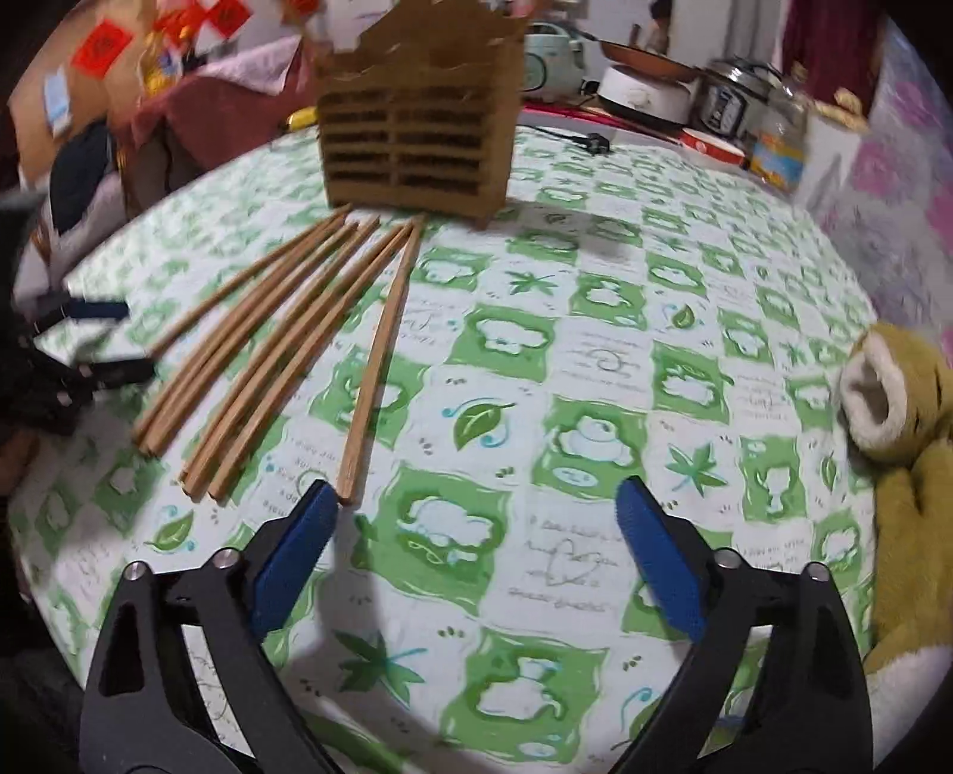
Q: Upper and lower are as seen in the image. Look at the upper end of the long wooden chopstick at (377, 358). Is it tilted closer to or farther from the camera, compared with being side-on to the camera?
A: farther
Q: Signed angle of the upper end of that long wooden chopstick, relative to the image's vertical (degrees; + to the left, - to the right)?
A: -16
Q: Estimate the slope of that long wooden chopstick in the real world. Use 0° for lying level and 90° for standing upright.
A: 1 deg
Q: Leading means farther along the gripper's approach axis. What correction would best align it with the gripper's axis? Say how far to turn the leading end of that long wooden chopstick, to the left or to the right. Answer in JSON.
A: {"turn": "left", "degrees": 2}
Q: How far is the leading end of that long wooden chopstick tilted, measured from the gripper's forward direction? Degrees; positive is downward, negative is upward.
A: -36
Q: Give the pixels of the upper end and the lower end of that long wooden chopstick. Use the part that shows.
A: (424, 216) and (342, 503)
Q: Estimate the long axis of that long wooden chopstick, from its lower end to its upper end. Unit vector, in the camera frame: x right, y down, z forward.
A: x=0.03, y=-0.78, z=0.63
